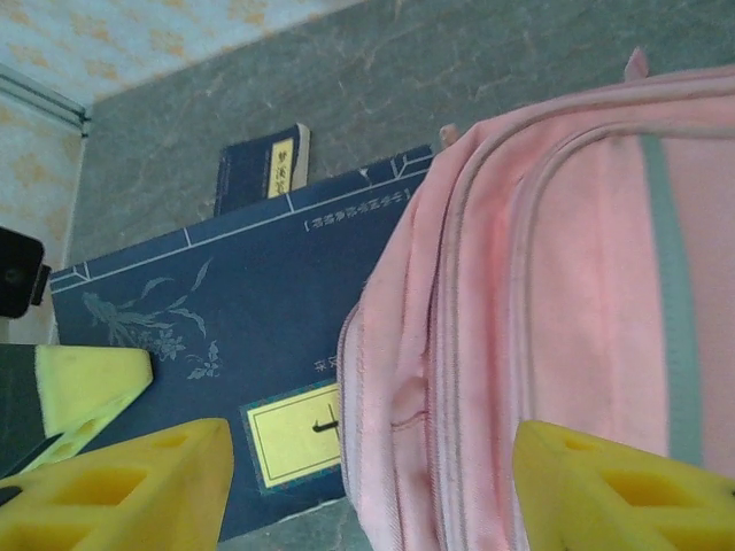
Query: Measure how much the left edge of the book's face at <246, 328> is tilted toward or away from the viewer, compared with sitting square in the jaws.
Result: Away from the viewer by 5°
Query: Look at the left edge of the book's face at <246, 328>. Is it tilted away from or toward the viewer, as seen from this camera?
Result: Away from the viewer
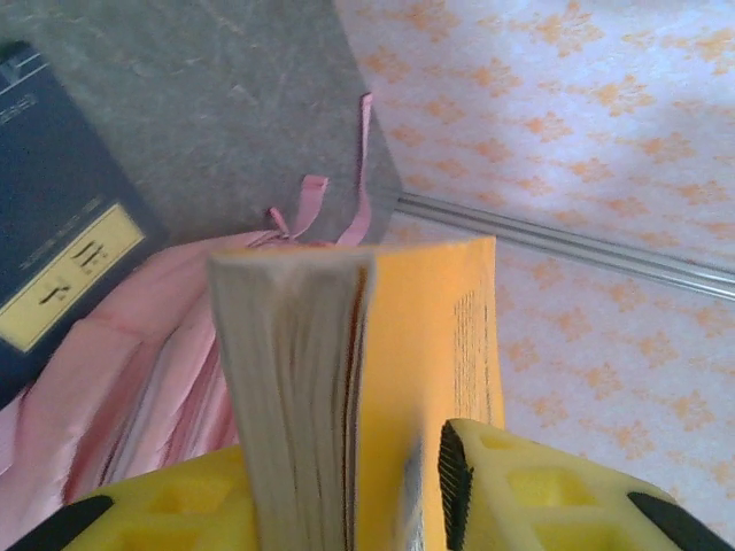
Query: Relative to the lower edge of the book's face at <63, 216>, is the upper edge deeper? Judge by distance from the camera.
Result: No
